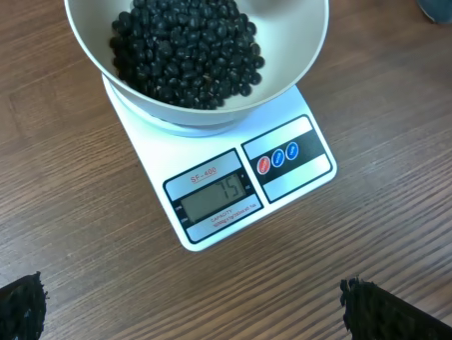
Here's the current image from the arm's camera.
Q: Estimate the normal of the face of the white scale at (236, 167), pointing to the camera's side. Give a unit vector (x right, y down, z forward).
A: [0.23, -0.13, -0.96]
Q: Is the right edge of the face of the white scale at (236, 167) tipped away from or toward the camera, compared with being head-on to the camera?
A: Away.
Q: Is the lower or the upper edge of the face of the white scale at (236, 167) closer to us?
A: Lower.
